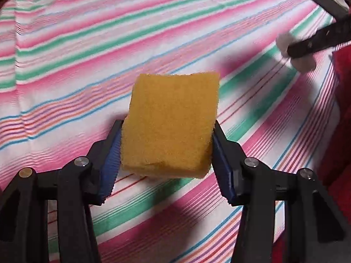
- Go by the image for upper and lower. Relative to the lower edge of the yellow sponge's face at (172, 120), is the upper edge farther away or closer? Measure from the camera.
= farther away
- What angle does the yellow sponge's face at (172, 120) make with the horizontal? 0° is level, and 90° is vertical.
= 16°
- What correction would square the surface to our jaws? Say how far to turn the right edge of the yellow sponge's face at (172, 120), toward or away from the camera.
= turn it 8° away from the camera
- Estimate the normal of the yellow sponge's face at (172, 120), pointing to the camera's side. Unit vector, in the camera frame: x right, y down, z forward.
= x=-0.07, y=-0.29, z=-0.95
